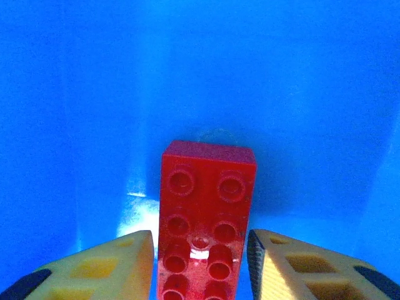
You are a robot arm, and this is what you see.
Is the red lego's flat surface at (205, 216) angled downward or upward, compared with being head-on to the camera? down
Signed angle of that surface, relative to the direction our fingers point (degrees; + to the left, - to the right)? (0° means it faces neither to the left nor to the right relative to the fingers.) 6
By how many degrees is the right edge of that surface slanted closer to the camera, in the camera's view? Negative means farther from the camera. 5
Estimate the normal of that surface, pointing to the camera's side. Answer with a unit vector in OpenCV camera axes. x=-0.09, y=0.24, z=-0.97
